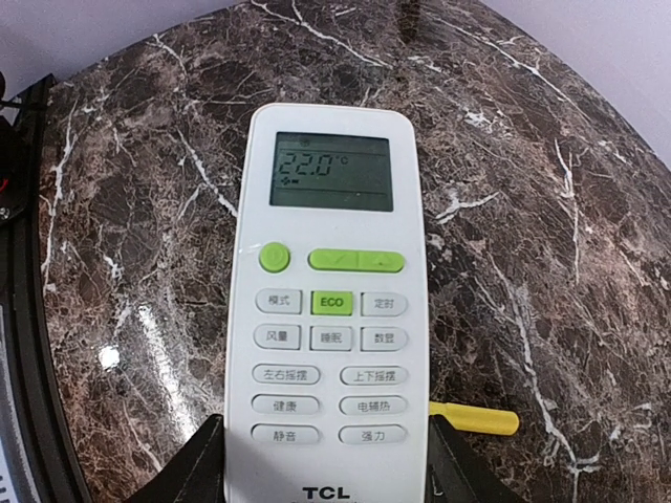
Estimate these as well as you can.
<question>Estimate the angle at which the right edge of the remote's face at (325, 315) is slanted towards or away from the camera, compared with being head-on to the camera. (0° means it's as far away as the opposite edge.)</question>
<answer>Away by 4 deg</answer>
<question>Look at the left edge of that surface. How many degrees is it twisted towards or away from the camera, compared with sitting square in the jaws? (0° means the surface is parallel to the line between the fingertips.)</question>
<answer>Towards by 5 deg</answer>
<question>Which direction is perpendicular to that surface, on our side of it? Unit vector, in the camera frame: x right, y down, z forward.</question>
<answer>[0.10, -0.31, -0.95]</answer>
